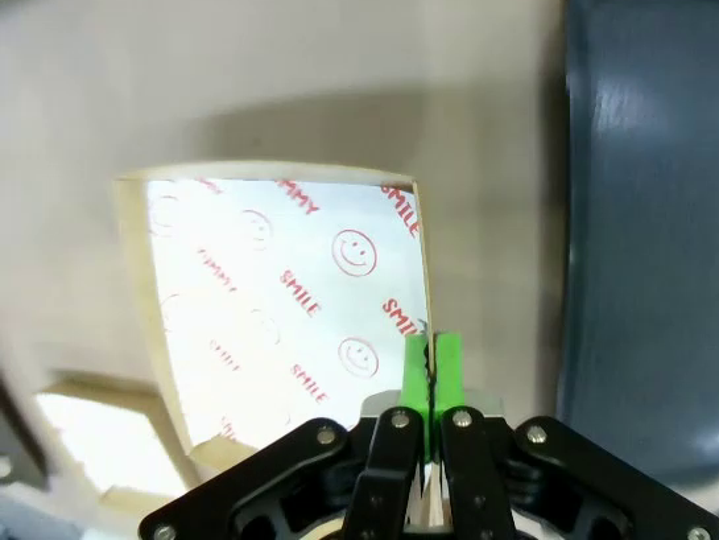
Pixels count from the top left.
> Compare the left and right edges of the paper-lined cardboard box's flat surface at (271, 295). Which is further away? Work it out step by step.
Normal (right, down, forward): [-0.20, 0.41, -0.89]
Result: left
